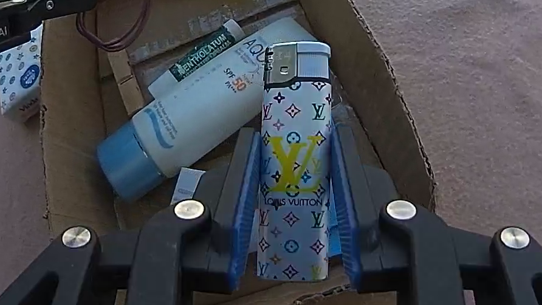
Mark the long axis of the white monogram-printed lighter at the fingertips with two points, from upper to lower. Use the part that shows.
(298, 41) and (290, 281)
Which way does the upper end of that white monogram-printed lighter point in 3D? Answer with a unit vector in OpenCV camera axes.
(0.05, -0.99, 0.11)
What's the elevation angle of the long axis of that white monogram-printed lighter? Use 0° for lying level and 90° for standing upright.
9 degrees.
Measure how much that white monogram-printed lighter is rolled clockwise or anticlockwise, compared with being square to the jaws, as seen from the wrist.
Clockwise by 2 degrees.
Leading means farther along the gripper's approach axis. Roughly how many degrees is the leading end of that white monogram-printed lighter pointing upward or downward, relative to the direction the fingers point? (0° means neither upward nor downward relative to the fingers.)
Up by 52 degrees.
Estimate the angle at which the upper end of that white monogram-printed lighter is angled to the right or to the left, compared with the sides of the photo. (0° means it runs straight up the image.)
Right by 2 degrees.
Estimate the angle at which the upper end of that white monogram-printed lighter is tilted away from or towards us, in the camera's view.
Away by 5 degrees.
